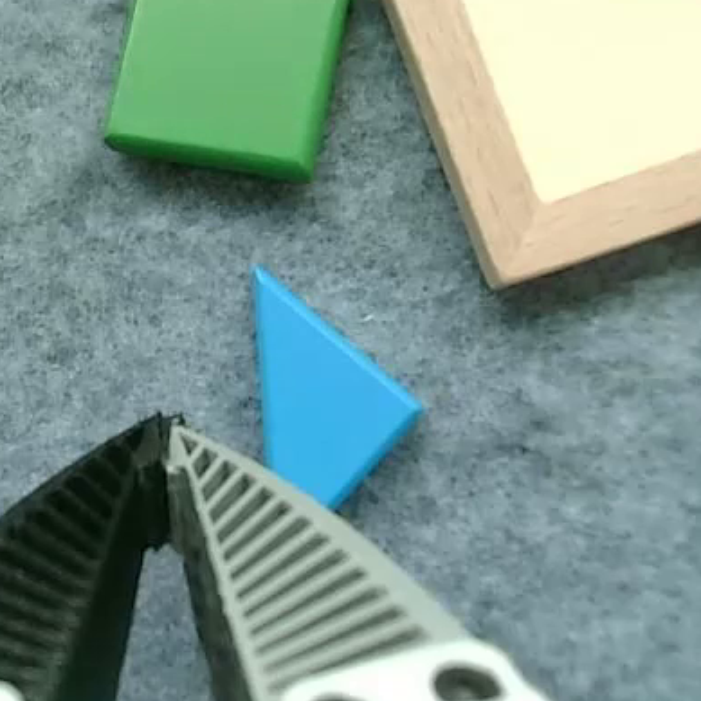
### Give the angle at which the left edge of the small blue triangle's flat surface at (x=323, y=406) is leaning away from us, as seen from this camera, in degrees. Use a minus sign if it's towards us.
2

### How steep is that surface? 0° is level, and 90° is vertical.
2°.

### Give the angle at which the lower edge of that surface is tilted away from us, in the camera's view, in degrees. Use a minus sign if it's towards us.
0

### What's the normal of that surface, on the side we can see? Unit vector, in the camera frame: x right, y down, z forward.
x=0.00, y=-0.07, z=-1.00

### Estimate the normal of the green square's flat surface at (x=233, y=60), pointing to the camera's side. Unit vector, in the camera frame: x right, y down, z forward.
x=0.01, y=-0.05, z=-1.00

